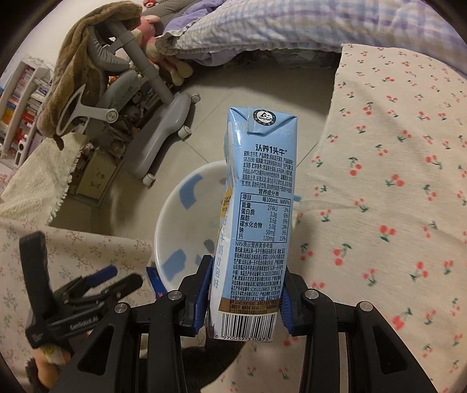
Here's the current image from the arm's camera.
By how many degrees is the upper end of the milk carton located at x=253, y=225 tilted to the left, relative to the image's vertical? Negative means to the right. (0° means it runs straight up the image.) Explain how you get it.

Ends: upper x=258, y=108; lower x=245, y=341
Result: -3

